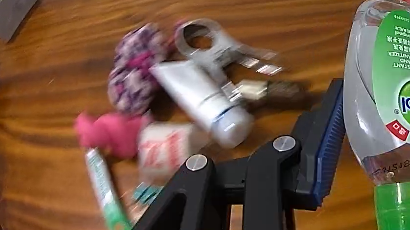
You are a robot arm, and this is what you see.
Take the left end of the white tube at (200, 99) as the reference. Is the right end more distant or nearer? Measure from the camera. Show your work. Ends: right (245, 138); left (158, 57)
Axis, left to right (right, down, forward): x=0.63, y=0.54, z=-0.56
Result: Nearer
